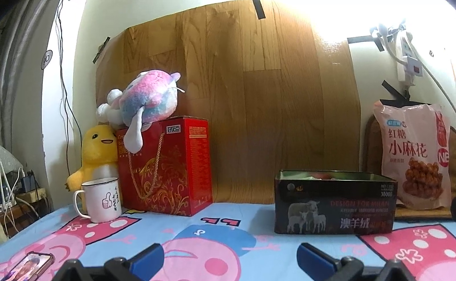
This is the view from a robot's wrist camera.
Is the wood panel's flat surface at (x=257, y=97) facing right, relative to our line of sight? No.
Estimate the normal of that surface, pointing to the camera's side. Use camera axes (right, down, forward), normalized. [-0.28, 0.02, -0.96]
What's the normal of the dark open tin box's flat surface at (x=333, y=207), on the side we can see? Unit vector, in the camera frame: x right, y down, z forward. [-0.27, -0.03, -0.96]
